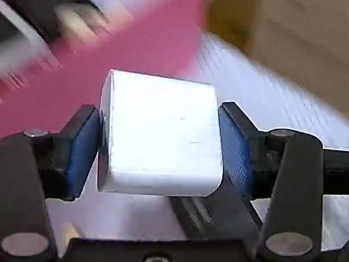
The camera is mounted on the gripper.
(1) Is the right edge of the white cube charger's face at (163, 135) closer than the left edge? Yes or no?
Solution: No.
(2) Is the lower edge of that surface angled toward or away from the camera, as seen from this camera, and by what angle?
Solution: Toward by 26 degrees.
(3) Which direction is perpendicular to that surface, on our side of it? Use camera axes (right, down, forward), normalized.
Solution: [0.23, -0.45, -0.87]
